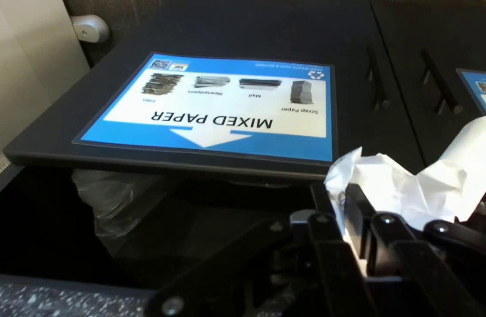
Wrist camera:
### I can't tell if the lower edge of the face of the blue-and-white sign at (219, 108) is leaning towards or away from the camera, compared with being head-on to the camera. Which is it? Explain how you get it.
Normal (right, down, forward): (-0.05, -0.73, -0.68)
Result: towards

